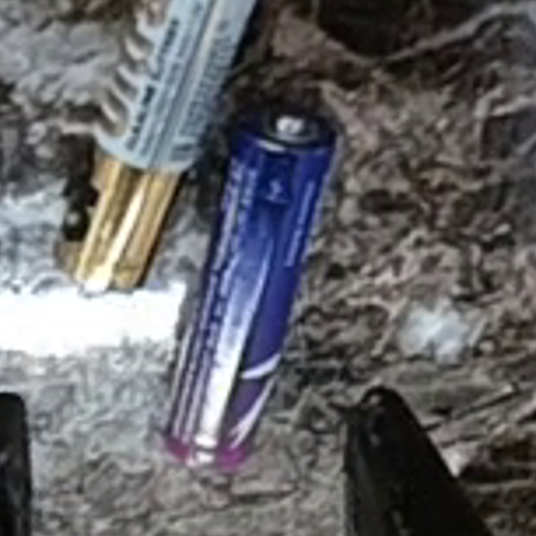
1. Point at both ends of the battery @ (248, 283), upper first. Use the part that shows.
(295, 100) and (198, 466)
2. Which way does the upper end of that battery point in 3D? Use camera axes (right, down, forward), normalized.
x=0.22, y=-0.86, z=-0.46
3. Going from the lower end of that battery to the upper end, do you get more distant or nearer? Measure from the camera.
Nearer.
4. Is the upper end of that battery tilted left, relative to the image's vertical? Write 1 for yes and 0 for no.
0
